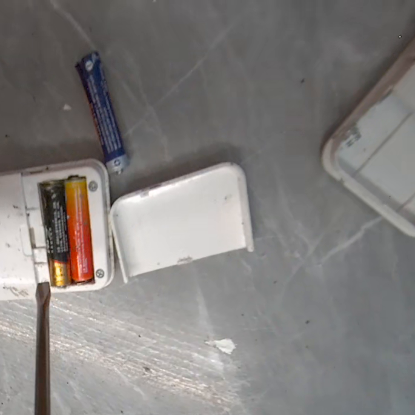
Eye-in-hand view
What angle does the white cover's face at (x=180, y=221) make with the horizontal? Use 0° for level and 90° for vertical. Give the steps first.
Normal (right, down, forward): x=0.10, y=0.07, z=-0.99
Up: x=0.10, y=0.15, z=-0.98
Result: 4°
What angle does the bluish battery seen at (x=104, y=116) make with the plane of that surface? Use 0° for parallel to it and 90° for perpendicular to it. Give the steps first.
Ends: lower (x=120, y=172); upper (x=86, y=54)
Axis, upper to lower (right, down, forward): x=0.27, y=0.94, z=0.18
Other normal: x=0.10, y=0.07, z=-0.99
Result: 5°
